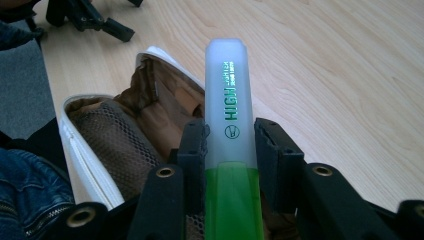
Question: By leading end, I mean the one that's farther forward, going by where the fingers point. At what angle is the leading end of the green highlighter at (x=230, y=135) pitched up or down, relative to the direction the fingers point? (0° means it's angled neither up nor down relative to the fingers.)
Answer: 42 degrees up

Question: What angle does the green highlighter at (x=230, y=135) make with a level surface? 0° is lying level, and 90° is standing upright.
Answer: 4 degrees

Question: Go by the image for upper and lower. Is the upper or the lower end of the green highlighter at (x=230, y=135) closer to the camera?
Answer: The lower end

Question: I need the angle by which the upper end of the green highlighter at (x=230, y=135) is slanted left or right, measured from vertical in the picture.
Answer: 4 degrees left

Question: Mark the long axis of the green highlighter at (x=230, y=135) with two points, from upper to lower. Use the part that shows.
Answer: (x=224, y=38) and (x=237, y=239)

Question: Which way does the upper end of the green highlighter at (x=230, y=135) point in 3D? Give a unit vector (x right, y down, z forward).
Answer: (-0.02, -0.86, 0.50)

